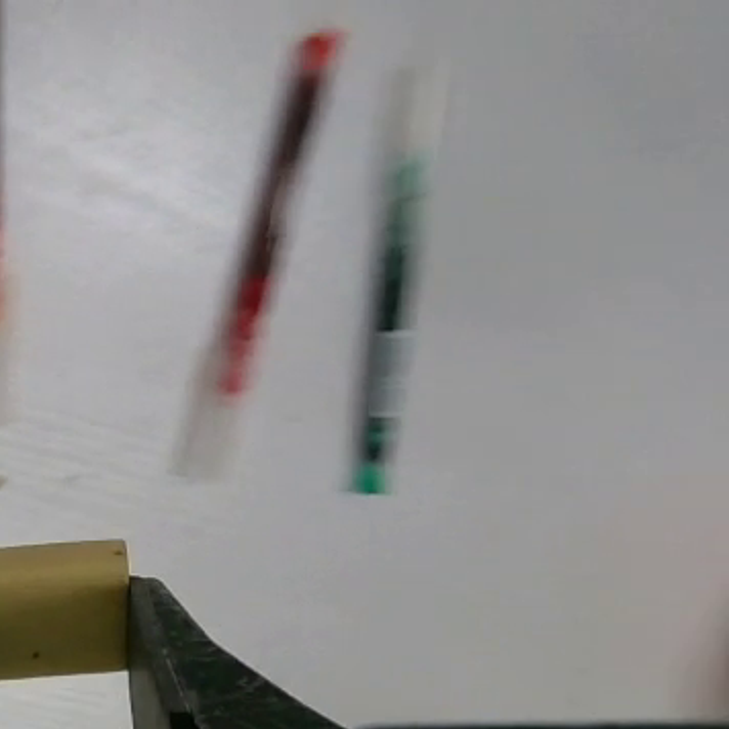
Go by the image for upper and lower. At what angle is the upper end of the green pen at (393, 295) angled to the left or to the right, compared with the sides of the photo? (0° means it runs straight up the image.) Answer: right by 7 degrees
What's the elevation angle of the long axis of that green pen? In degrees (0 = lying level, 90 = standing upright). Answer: 3 degrees
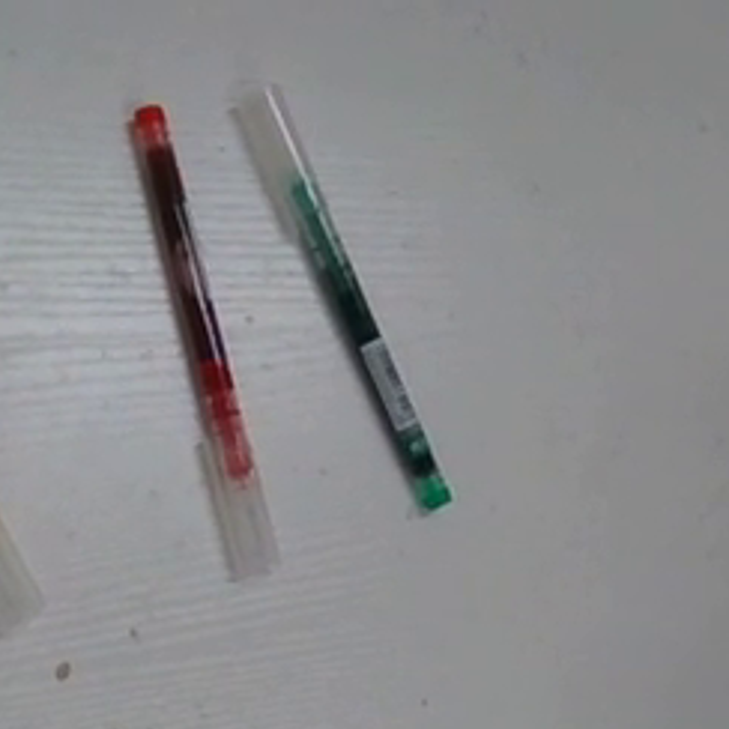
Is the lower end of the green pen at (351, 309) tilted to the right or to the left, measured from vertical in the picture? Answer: right
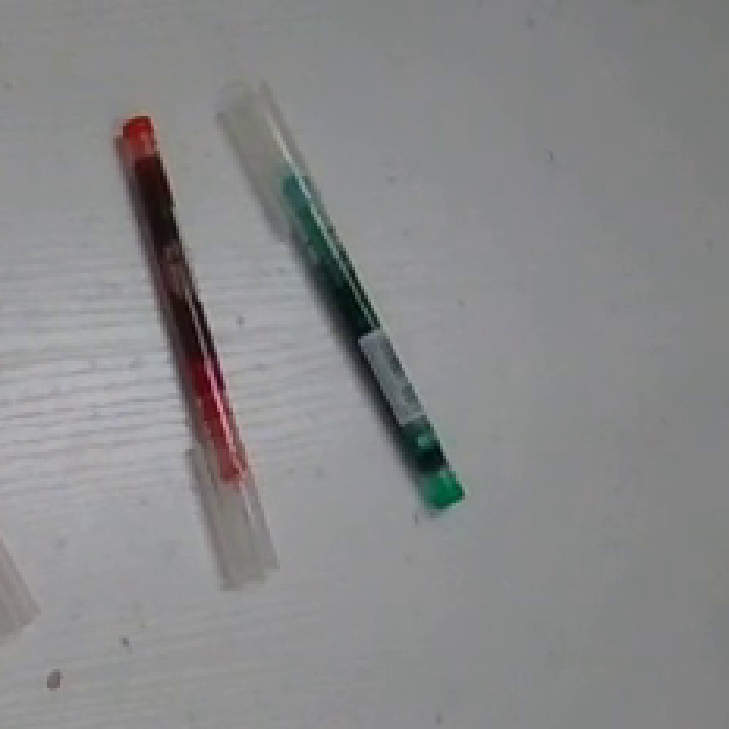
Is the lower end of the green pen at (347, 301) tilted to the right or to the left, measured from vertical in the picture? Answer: right
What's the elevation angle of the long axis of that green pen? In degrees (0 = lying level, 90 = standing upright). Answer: 4 degrees
